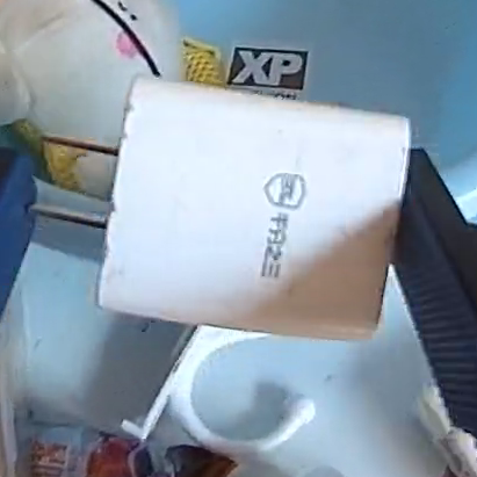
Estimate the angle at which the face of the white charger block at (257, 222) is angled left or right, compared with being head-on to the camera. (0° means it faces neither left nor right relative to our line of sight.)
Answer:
right by 3°
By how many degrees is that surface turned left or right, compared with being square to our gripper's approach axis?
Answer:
left by 1°
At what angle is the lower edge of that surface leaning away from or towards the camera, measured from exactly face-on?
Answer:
away from the camera by 10°
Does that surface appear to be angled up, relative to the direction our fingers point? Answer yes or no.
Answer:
yes
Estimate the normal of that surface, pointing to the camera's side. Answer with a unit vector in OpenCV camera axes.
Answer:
(0.03, 0.19, -0.98)
